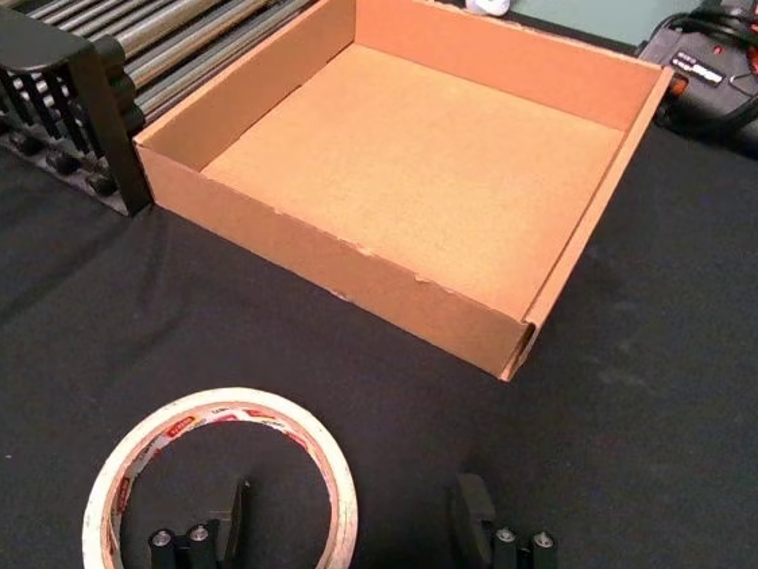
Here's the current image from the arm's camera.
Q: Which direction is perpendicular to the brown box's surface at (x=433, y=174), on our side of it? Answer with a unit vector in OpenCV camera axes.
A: x=0.06, y=-0.63, z=-0.77
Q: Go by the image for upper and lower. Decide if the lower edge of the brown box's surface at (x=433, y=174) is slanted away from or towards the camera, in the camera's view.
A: Towards the camera
